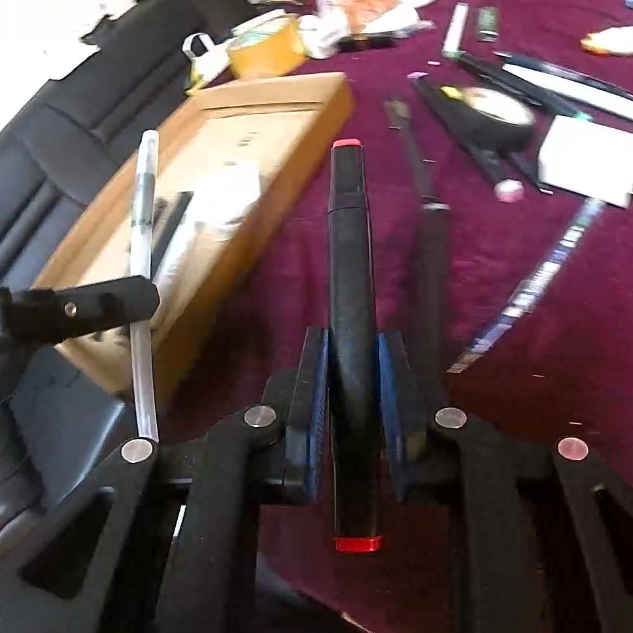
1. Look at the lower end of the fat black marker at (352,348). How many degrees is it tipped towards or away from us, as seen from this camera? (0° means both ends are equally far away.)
Towards us by 18 degrees.
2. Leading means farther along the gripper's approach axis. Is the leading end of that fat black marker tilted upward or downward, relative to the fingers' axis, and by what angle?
Upward by 45 degrees.
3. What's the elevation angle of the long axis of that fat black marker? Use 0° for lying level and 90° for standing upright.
10 degrees.
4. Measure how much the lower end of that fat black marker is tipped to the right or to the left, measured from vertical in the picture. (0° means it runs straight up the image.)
To the right by 2 degrees.
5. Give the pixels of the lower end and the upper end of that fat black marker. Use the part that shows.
(358,553) and (346,139)
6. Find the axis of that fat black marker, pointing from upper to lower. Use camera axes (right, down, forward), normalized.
x=-0.01, y=0.95, z=-0.31
